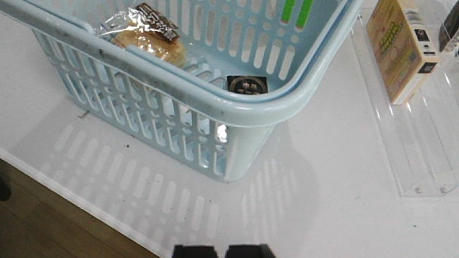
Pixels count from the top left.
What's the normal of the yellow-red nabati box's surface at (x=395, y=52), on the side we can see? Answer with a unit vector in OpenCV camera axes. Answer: (-0.99, 0.00, -0.13)
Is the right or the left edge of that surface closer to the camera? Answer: the right edge
